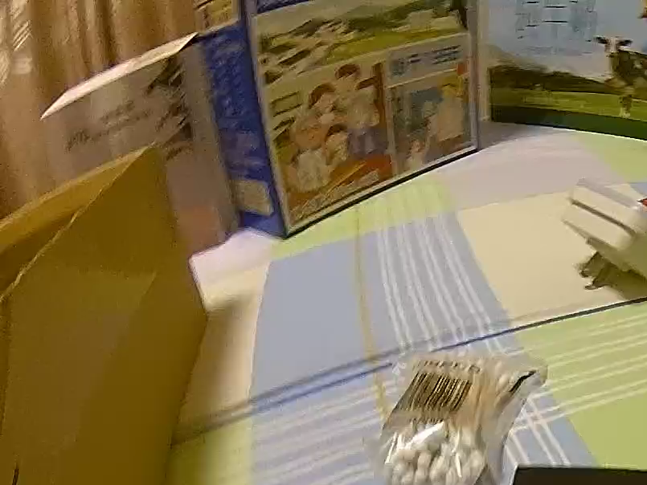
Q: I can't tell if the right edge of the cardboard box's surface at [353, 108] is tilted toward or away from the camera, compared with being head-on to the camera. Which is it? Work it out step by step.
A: Normal (right, down, forward): (0.54, 0.20, -0.82)
Result: away
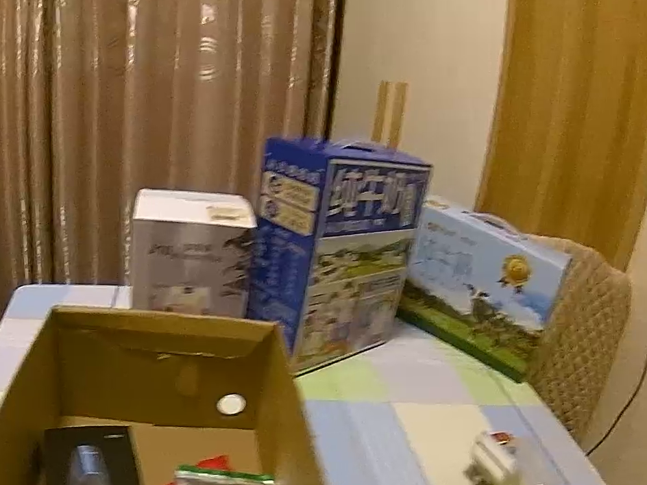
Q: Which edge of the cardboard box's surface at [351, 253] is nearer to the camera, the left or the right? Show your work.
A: Normal (right, down, forward): (0.74, 0.33, -0.59)
Result: left
